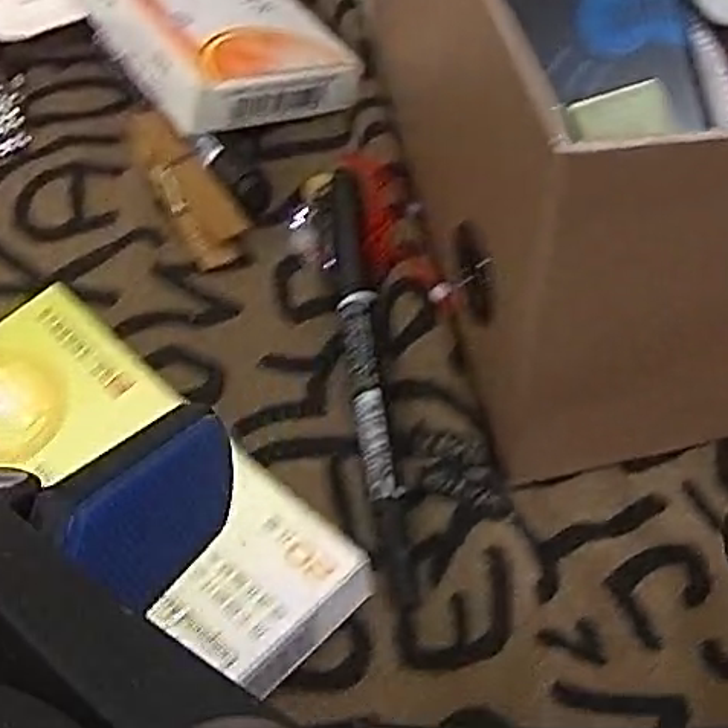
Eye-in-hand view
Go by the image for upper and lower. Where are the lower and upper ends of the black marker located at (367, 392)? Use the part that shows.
(404, 611) and (336, 171)
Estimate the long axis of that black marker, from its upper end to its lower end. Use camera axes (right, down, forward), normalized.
x=0.12, y=0.84, z=-0.53
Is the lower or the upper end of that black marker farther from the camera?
Upper
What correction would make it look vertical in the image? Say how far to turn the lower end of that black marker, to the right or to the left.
Turn it left by 9°
